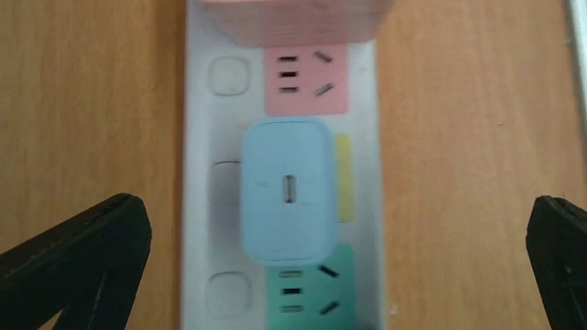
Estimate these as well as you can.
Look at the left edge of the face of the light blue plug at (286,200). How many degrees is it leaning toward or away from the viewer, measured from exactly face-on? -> 5 deg away
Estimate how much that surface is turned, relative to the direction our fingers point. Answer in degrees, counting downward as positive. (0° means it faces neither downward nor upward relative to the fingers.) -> -33
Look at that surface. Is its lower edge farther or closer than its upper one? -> farther
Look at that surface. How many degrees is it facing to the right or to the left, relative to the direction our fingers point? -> 3 deg right
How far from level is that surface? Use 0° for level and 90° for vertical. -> 1 deg
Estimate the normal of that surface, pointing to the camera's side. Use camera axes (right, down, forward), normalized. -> [-0.06, 0.09, -0.99]
